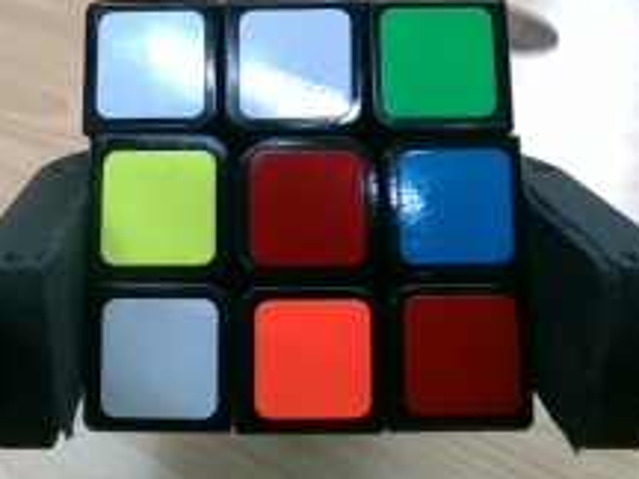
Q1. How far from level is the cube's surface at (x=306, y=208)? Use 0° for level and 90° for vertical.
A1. 49 deg

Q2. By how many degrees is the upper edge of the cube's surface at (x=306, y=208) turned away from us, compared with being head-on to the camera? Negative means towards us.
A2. -2

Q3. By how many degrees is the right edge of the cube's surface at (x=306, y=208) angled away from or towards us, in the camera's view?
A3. 3 deg away from us

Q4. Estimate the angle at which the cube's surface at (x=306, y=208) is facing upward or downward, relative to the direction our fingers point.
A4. 20 deg upward

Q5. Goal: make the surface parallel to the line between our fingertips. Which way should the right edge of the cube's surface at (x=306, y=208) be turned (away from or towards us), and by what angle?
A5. turn it 3 deg away from us

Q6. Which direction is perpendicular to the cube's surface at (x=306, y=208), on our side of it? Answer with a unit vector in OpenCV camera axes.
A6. x=0.08, y=0.09, z=-0.99

